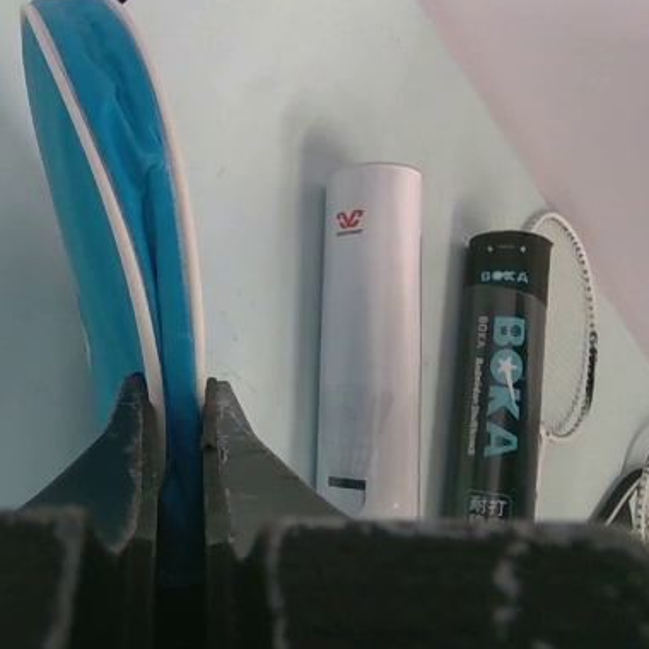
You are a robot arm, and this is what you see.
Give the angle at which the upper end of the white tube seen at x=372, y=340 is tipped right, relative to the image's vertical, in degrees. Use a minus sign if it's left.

1

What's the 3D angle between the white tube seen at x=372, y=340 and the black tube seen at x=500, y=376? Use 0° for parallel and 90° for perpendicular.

12 degrees

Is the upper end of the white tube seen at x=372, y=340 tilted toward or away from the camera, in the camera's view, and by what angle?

4 degrees away

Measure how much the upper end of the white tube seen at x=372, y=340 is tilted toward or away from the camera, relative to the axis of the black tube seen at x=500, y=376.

9 degrees toward

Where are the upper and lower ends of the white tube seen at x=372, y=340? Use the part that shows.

x=373, y=164 and x=370, y=518

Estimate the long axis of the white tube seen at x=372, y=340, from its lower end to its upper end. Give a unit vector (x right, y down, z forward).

x=0.02, y=-1.00, z=0.09

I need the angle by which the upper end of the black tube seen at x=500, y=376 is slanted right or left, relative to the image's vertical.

6 degrees right

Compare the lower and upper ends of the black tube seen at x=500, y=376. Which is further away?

Upper

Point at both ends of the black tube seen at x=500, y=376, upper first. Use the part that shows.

x=516, y=231 and x=484, y=524

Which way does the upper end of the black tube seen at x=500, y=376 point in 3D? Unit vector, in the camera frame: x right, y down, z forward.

x=0.16, y=-0.96, z=0.23

